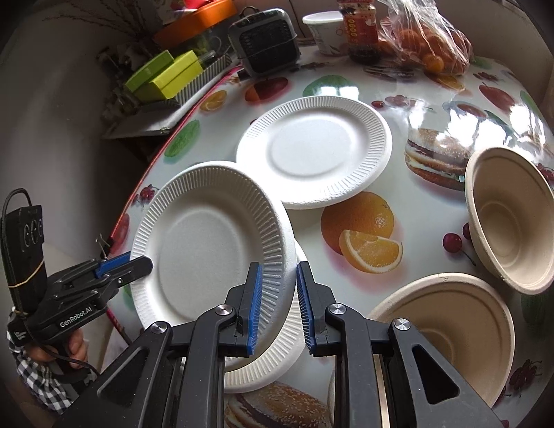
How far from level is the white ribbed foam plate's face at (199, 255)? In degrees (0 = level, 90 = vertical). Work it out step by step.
Normal (right, down, forward): x=-0.32, y=-0.30, z=-0.90
Up: x=-0.33, y=-0.45, z=-0.83
Result: 10°.

